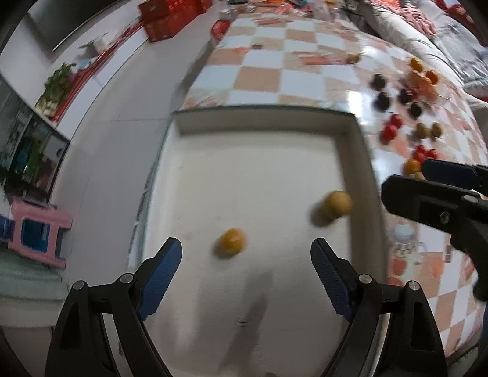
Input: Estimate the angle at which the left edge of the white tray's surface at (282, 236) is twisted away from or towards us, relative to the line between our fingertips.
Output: 5° away from us
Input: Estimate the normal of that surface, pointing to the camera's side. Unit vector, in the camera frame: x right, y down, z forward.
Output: (-0.08, -0.36, -0.93)
